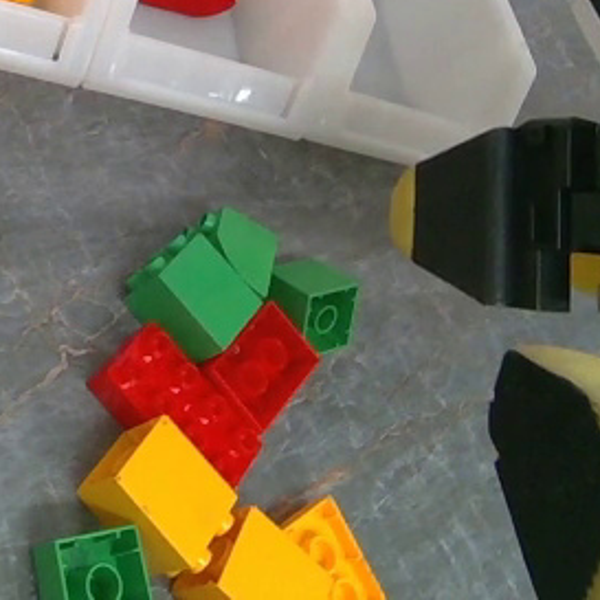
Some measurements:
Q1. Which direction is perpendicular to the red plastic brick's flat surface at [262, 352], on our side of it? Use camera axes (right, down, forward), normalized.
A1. [0.59, -0.27, -0.76]

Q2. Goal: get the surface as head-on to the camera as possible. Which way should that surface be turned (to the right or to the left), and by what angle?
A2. Turn it 35 degrees left

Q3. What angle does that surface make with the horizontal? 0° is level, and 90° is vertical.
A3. 5 degrees

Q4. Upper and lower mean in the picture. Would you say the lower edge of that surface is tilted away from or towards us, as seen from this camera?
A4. Towards

